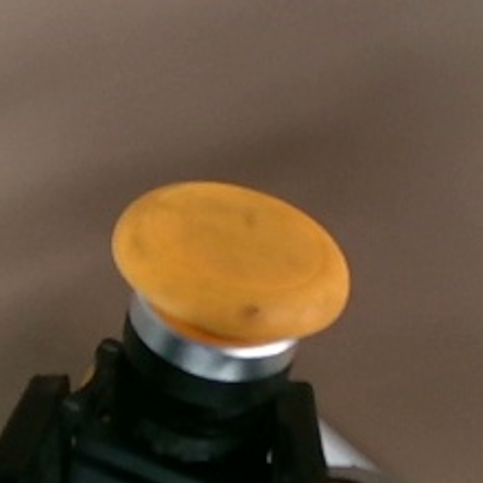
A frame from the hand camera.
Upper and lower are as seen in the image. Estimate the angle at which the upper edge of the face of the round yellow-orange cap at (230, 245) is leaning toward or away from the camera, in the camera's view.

away from the camera by 51 degrees

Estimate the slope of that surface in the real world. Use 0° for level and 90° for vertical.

77 degrees

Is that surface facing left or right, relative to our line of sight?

right

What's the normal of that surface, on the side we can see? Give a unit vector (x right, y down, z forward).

x=0.19, y=-0.77, z=-0.61

